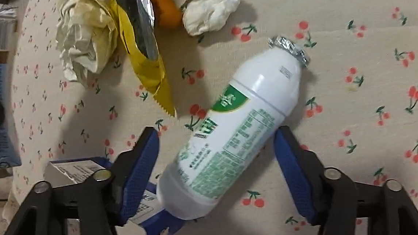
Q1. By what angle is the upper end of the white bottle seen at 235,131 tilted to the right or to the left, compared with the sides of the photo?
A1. to the right by 38°

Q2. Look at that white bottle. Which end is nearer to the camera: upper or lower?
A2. the upper end

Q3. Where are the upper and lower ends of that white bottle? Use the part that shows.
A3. 297,45 and 168,211

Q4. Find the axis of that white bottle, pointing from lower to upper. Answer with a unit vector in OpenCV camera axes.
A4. [0.60, -0.79, -0.14]

